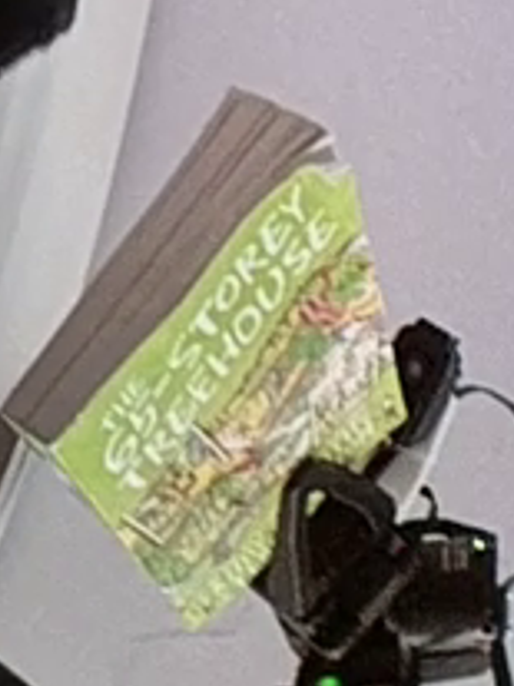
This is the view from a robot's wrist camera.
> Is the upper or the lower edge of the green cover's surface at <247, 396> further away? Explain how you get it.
Normal (right, down, forward): (0.69, 0.52, -0.49)
Result: lower
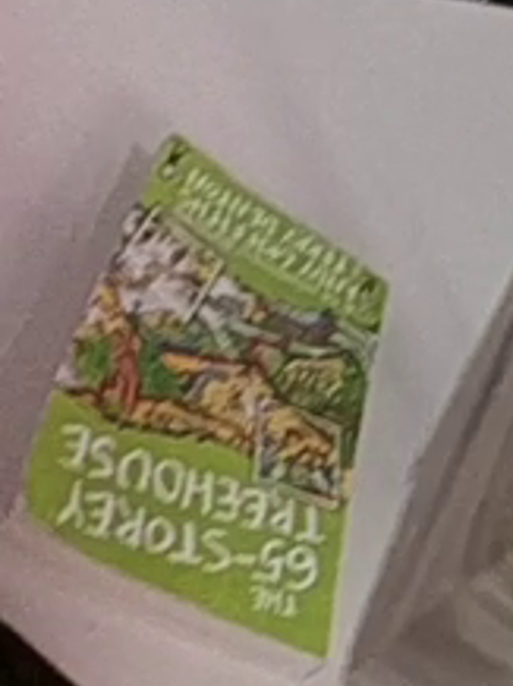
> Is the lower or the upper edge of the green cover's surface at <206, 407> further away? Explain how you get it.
Normal (right, down, forward): (0.47, -0.50, -0.73)
Result: upper
